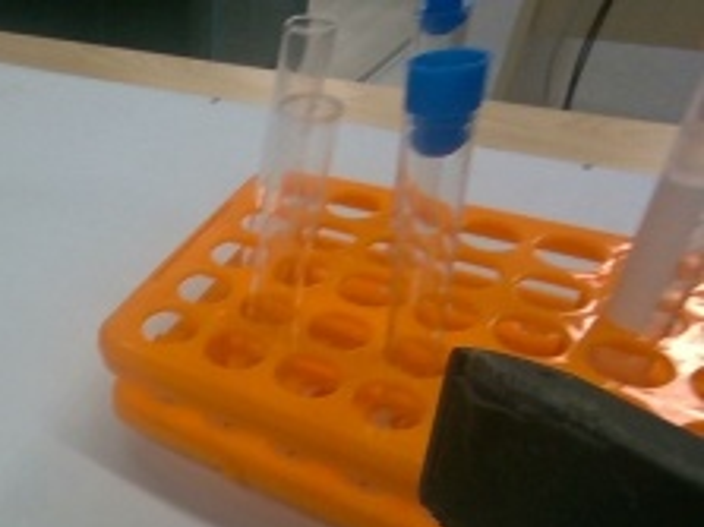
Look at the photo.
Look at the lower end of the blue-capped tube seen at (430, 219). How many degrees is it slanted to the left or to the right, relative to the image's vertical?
Left by 3 degrees
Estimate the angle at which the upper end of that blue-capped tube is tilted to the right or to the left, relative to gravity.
Left by 9 degrees
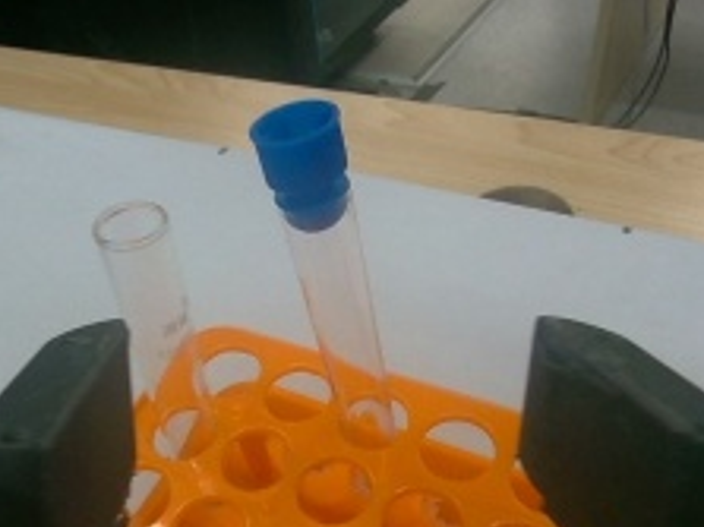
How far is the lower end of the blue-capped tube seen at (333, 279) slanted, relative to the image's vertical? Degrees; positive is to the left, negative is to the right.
-14
